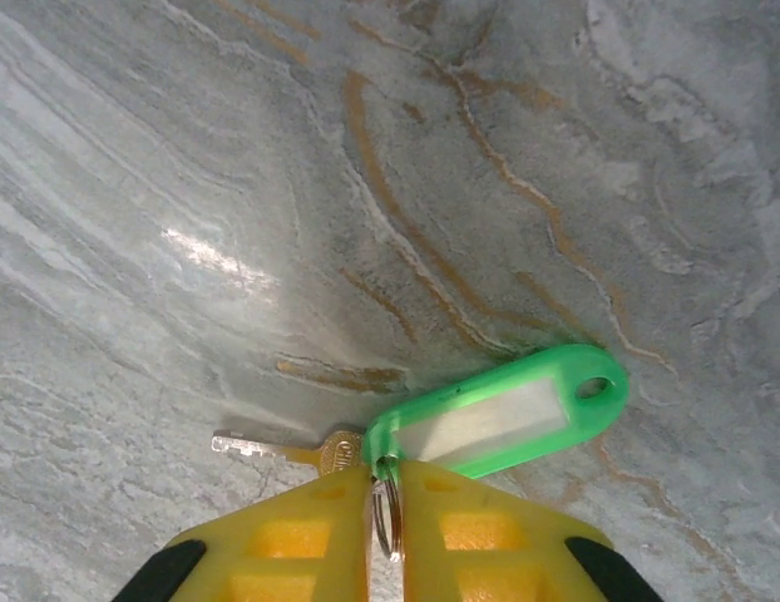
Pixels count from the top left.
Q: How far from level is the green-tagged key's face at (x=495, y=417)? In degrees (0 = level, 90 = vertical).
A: 2 degrees
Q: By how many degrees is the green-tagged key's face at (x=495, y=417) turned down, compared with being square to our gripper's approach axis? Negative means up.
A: 1
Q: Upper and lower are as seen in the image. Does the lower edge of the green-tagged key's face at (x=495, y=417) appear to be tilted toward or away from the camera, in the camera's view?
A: away from the camera
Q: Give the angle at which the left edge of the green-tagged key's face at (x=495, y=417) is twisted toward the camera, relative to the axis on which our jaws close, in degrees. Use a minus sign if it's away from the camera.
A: -5
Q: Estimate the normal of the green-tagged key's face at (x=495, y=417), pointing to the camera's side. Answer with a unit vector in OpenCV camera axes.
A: (-0.06, 0.44, -0.90)
